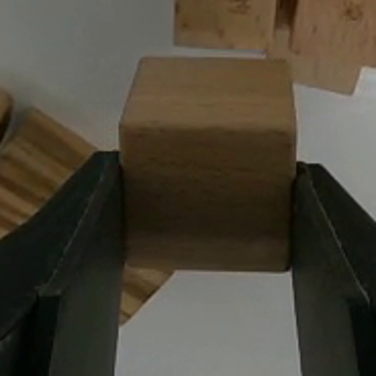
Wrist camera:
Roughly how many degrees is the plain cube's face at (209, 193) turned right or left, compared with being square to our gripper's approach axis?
left by 4 deg
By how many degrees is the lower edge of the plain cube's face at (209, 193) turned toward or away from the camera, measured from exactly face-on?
away by 28 deg
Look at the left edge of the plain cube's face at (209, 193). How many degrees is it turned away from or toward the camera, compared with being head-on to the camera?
away by 4 deg
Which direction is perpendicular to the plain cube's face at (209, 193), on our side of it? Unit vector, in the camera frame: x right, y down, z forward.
x=-0.09, y=0.47, z=-0.88
